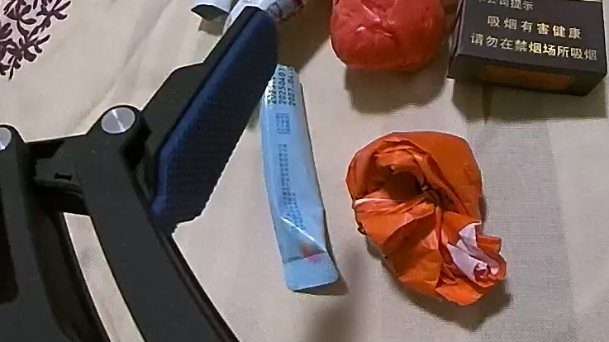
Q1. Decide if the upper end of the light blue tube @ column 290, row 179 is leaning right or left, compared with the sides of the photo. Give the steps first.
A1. Ends: upper column 278, row 65; lower column 312, row 289
Result: left

